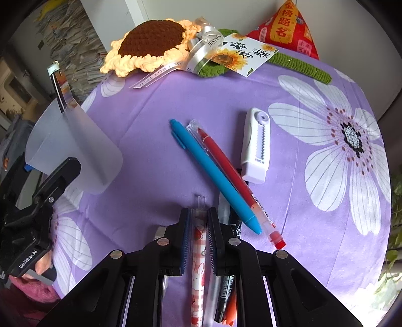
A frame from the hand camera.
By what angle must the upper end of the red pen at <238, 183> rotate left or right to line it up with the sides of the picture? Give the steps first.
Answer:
Ends: upper <190, 121>; lower <282, 247>
Result: turn it right by 36 degrees
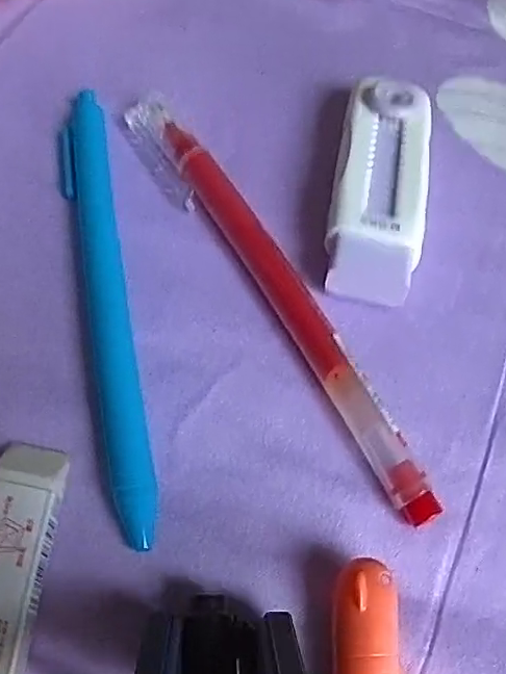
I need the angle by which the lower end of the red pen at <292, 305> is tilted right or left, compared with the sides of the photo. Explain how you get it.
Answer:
Ends: lower <431, 520>; upper <140, 101>
Result: right by 35 degrees
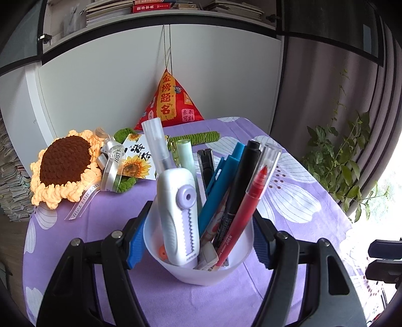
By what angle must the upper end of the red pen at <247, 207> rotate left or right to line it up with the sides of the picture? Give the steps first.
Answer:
Ends: upper <273, 145>; lower <215, 265>
Result: turn it left by 26 degrees
